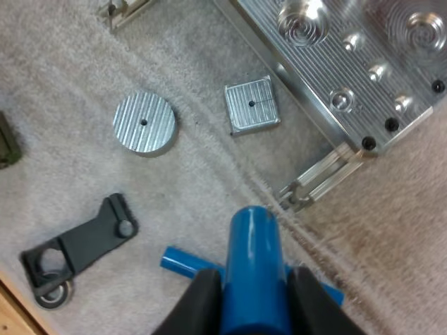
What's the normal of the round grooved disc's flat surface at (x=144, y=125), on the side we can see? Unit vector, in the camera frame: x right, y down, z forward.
x=0.00, y=-0.12, z=-0.99

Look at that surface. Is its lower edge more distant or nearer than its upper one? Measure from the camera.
Nearer

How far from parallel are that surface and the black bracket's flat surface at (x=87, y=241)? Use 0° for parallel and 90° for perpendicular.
5°

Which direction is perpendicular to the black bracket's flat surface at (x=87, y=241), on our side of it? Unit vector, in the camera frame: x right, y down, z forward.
x=0.09, y=-0.15, z=-0.99

